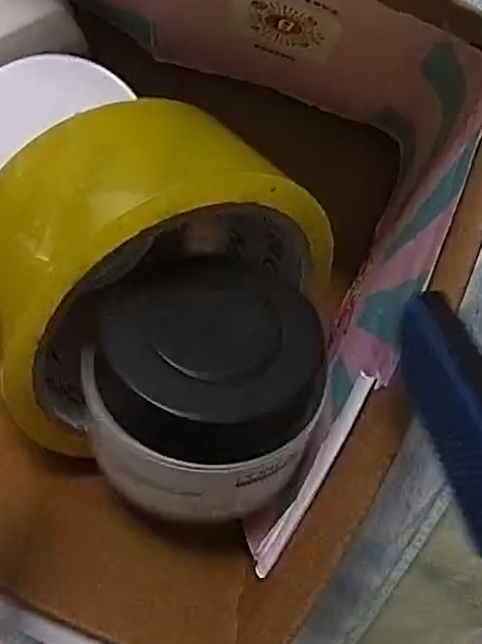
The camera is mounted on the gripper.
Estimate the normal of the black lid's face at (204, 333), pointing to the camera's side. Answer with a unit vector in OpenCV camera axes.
x=0.12, y=-0.49, z=-0.86
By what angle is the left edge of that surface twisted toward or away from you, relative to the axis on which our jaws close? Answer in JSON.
{"direction": "toward", "degrees": 3}
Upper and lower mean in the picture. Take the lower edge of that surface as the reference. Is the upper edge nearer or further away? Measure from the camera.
further away
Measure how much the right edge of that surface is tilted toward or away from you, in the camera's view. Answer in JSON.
{"direction": "away", "degrees": 5}
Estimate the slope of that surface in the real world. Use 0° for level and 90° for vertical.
34 degrees
